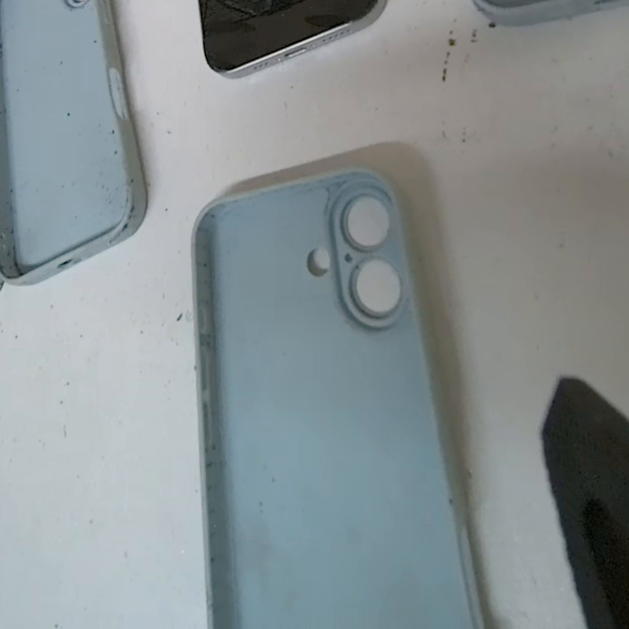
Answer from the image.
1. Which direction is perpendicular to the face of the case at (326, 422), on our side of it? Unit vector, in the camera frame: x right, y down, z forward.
[-0.40, 0.00, -0.92]
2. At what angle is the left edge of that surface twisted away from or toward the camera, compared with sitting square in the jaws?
away from the camera by 31 deg
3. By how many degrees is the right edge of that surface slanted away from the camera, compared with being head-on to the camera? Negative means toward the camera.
-23
